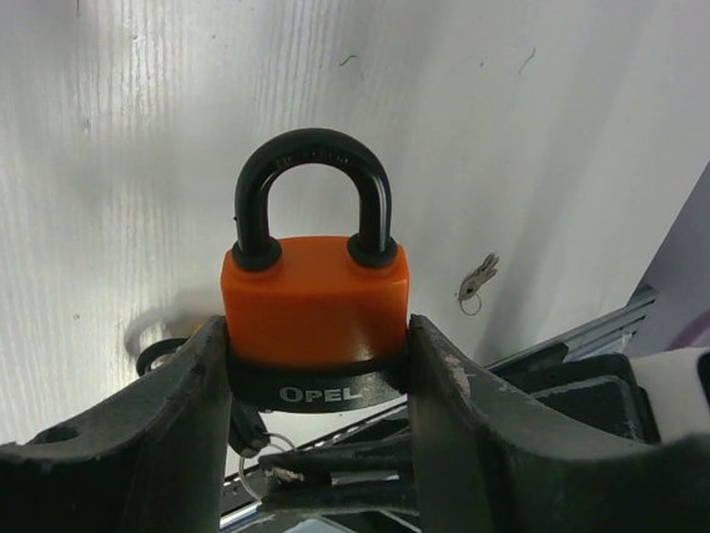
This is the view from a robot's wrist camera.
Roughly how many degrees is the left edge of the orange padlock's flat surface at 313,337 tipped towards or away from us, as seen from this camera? 0°
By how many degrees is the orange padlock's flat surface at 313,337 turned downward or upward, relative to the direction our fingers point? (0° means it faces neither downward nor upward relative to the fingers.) Up by 22°
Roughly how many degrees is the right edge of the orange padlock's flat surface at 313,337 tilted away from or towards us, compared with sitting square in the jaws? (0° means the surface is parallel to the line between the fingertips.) Away by 1°
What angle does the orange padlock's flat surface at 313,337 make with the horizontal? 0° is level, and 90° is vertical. 32°
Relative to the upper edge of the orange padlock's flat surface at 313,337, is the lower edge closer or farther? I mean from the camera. Farther
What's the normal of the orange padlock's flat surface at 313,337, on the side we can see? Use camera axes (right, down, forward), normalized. x=0.07, y=0.49, z=-0.87
